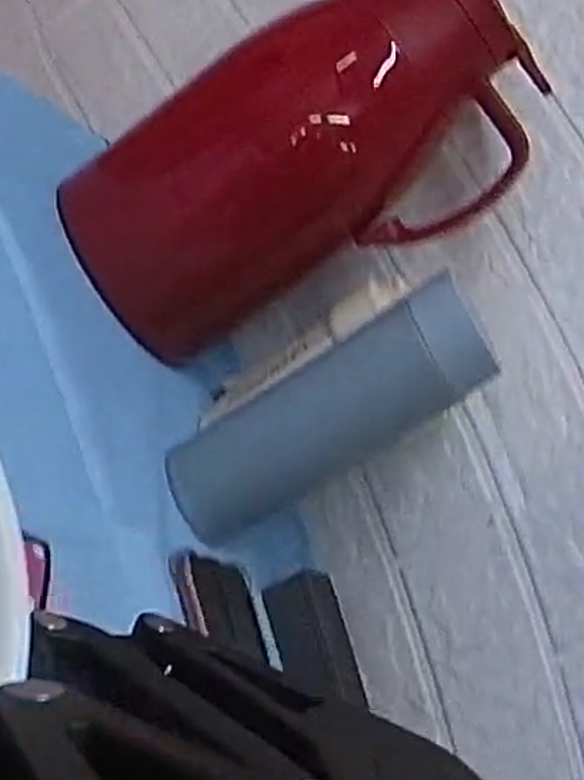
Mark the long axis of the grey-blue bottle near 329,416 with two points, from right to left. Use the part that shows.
473,315 and 178,511

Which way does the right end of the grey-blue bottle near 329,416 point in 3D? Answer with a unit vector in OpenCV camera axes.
x=0.82, y=-0.51, z=-0.25

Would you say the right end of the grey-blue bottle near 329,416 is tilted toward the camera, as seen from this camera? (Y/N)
Y

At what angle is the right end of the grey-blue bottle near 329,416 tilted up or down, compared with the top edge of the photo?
up by 34°

